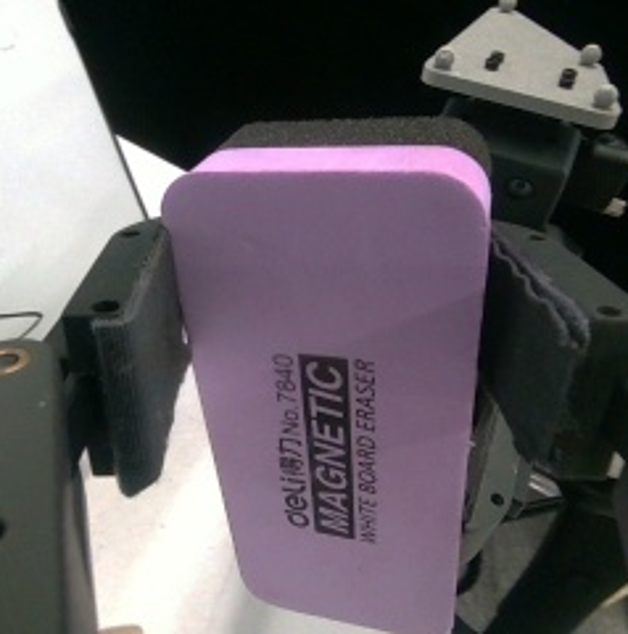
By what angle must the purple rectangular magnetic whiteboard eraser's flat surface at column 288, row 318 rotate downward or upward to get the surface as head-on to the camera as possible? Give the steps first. Normal (right, down, forward): [-0.24, 0.36, -0.90]
Result: Turn it 22 degrees upward.
